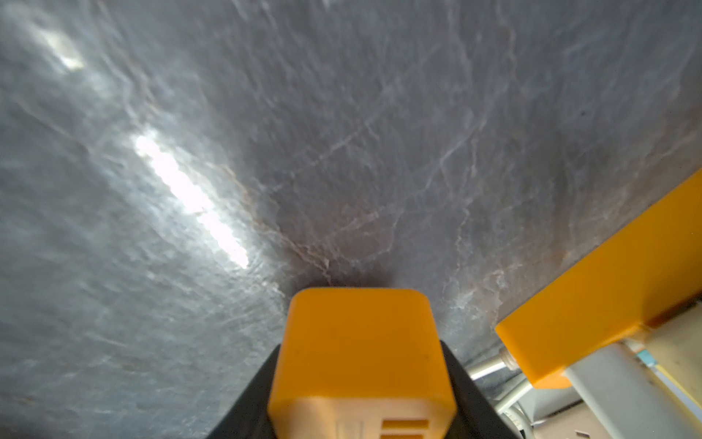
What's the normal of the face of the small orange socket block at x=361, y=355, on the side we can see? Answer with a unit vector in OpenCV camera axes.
[0.05, -0.75, -0.66]

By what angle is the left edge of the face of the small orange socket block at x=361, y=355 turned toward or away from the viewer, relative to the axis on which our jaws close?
Toward by 3°.

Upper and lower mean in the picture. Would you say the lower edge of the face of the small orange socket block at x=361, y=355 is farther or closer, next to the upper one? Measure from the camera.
Closer.

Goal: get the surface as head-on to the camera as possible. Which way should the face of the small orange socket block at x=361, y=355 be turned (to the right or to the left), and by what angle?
Turn it left by 5°.

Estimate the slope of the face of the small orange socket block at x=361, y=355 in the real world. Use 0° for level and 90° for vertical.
87°.

